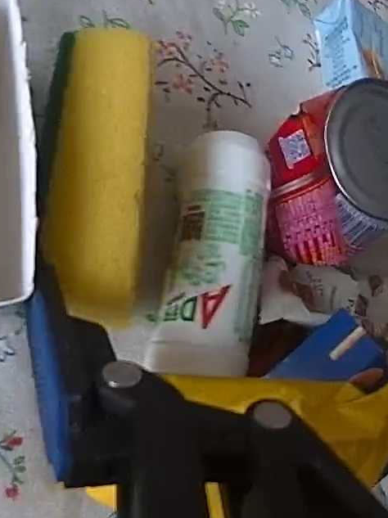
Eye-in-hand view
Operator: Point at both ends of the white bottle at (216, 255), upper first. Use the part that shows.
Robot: (228, 131) and (194, 377)
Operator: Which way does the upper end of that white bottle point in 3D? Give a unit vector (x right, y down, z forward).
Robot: [0.13, -0.94, 0.30]
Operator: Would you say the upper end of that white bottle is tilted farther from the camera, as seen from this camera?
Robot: Yes.
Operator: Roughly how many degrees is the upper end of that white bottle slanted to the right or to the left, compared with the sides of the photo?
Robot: 8° right.
